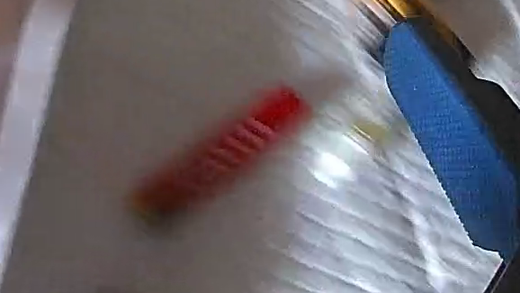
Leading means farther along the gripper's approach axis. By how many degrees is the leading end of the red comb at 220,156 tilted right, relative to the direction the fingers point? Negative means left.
54
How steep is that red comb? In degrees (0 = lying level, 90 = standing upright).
0 deg
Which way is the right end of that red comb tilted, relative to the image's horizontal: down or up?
up
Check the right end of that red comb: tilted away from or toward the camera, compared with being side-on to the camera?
away
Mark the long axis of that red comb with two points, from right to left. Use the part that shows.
301,93 and 136,215
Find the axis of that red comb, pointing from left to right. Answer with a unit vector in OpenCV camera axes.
x=0.69, y=-0.57, z=0.44
